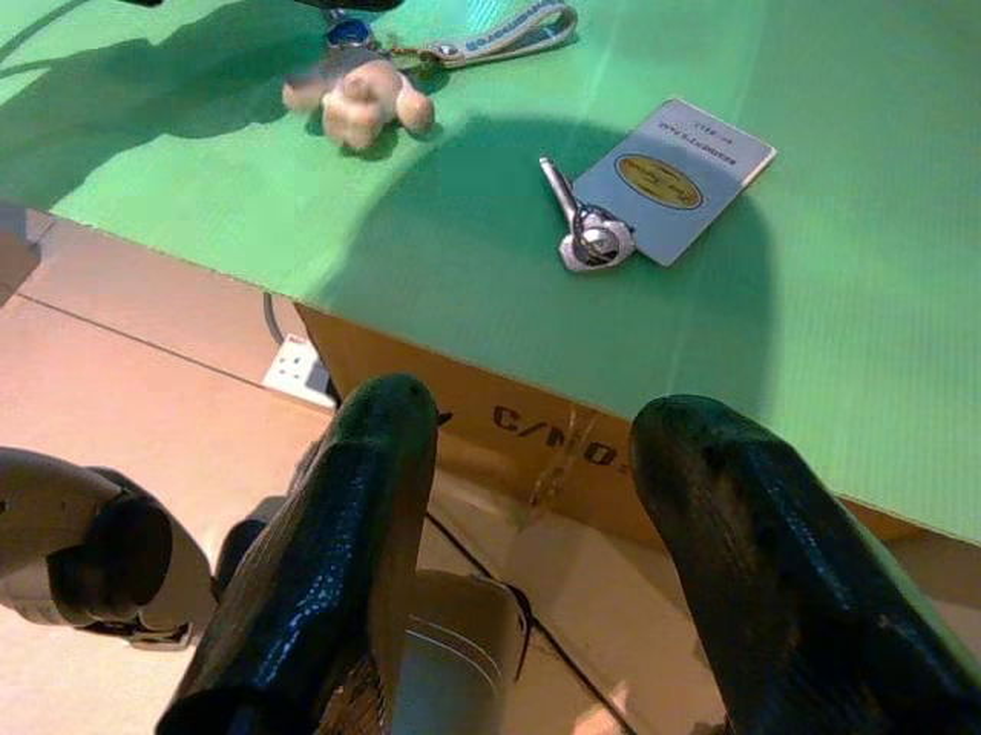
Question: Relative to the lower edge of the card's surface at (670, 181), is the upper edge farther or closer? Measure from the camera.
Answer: Farther.

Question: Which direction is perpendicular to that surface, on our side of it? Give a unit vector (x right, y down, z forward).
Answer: (0.03, -0.45, -0.89)

